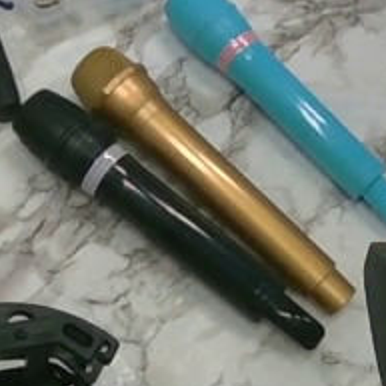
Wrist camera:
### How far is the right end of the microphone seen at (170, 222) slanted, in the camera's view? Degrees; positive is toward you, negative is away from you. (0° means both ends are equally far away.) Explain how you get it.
Ends: right (318, 342); left (24, 103)
Axis, left to right (right, down, forward): (0.78, 0.63, -0.07)
Result: 4

